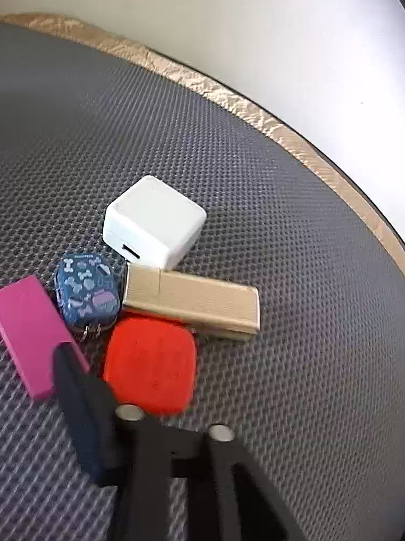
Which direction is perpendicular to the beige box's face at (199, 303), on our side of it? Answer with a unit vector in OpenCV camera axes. [0.38, -0.45, -0.81]
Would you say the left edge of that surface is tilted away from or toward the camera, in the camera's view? Toward the camera.
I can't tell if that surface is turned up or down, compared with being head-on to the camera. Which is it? Up.
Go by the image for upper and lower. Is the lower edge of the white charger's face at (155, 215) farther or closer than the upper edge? Closer.
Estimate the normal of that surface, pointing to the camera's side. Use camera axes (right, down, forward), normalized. [0.34, -0.52, -0.78]
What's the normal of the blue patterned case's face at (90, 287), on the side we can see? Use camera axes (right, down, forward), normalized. [0.44, -0.59, -0.67]
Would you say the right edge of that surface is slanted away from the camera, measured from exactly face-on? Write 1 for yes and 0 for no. 1
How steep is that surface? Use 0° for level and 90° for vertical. 7°.
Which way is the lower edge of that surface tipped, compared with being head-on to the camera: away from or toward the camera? Toward the camera.
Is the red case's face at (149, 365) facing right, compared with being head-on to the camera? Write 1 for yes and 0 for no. 1
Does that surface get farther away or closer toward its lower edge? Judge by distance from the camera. Closer.
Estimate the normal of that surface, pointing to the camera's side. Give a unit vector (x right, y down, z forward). [0.38, -0.53, -0.76]
